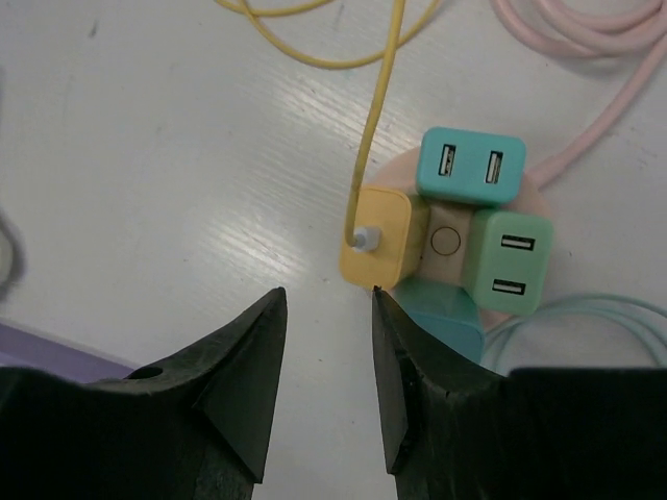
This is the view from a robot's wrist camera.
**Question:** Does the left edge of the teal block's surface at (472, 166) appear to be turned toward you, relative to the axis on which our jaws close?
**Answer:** No.

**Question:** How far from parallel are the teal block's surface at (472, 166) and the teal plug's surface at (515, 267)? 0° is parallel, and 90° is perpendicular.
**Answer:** 4°.

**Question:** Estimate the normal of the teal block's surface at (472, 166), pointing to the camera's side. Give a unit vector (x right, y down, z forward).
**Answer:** (-0.21, 0.07, -0.98)

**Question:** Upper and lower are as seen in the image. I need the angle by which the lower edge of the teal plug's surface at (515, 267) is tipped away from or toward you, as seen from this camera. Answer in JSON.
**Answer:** {"direction": "away", "degrees": 10}

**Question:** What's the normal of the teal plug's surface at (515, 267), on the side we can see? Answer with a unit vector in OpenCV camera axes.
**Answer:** (-0.22, 0.13, -0.97)

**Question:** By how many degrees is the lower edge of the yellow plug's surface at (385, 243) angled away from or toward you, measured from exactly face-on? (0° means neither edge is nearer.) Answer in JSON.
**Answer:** {"direction": "away", "degrees": 6}

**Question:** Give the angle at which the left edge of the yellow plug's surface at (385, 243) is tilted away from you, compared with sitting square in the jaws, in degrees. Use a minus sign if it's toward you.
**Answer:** 14

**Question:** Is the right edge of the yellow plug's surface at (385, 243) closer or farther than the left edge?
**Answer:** Closer.

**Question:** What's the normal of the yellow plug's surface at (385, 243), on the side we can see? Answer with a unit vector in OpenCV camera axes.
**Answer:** (-0.28, 0.12, -0.95)

